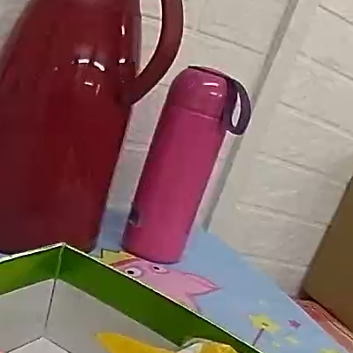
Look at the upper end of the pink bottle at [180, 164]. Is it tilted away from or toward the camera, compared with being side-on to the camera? toward
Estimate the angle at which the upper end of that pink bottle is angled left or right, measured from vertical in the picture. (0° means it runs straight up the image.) right by 21°
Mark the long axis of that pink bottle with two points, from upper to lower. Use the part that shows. [218, 70] and [144, 259]
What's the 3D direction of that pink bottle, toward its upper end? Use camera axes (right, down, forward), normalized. (0.33, -0.92, -0.22)
